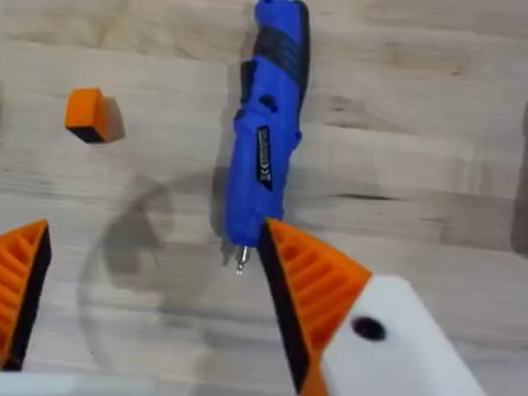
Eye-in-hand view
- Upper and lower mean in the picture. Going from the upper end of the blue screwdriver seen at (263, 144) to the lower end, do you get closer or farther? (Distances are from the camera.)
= Closer.
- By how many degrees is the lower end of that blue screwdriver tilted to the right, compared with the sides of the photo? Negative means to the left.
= -11
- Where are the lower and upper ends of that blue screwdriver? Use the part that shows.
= (237, 272) and (292, 0)
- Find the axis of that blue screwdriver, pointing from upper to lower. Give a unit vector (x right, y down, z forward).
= x=-0.19, y=0.98, z=-0.11
